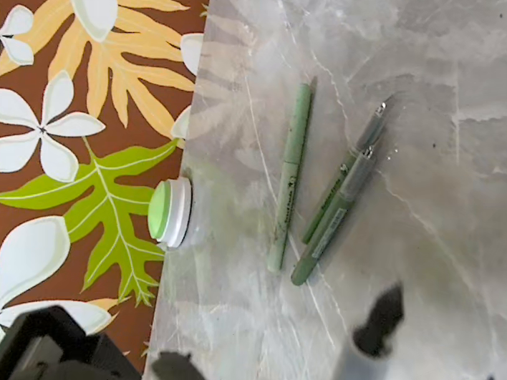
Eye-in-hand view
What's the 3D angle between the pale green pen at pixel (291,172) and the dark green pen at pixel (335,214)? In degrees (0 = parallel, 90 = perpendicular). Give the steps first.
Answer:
Ends: upper (307,76); lower (274,272)
Axis, lower to upper (right, down, forward): x=0.16, y=-0.98, z=-0.11
Other ends: upper (374,146); lower (295,285)
Other axis, lower to upper: x=0.36, y=-0.74, z=-0.56
Result: 32 degrees
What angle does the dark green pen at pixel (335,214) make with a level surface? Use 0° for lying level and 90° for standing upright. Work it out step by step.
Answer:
Ends: upper (374,146); lower (295,285)
Axis, lower to upper (right, down, forward): x=0.36, y=-0.74, z=-0.56
Up: x=-0.92, y=-0.15, z=-0.37
Result: 1 degree
